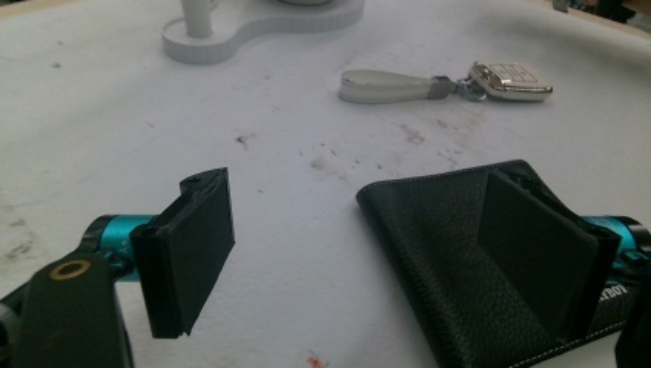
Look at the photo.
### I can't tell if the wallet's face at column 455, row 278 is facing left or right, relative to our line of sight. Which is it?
Right.

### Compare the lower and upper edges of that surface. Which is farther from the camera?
Upper.

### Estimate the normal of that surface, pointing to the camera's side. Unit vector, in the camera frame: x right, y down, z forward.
(0.12, -0.65, -0.75)

